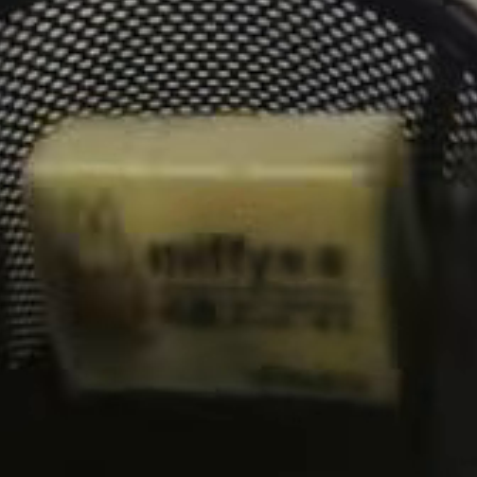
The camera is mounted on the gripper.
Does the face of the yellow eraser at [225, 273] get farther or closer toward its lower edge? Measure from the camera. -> farther
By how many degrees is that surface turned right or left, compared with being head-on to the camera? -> 16 deg left
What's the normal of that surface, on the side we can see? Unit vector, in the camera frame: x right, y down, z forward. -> x=-0.23, y=0.52, z=-0.82
